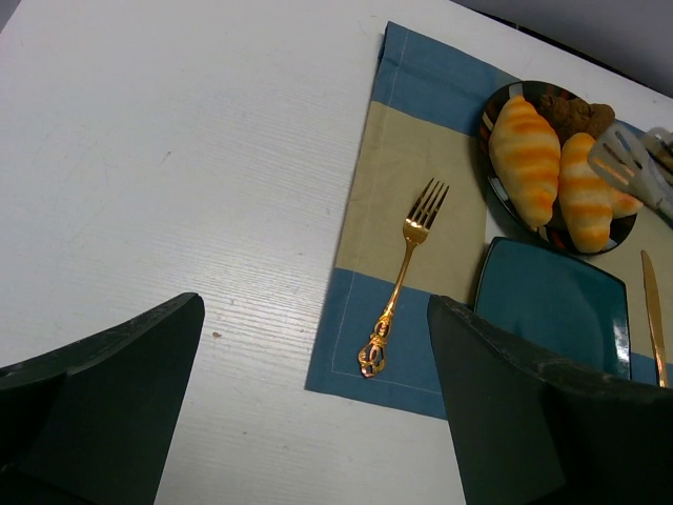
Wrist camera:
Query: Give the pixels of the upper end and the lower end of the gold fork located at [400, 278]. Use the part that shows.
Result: [433, 179] and [366, 377]
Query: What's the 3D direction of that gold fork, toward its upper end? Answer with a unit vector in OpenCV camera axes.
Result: [0.36, -0.86, 0.38]
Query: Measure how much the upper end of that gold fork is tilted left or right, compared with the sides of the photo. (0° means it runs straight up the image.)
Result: Right by 19 degrees.
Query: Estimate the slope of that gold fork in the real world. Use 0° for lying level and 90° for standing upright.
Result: 1 degree.
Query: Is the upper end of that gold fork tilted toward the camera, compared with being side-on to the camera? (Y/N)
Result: N
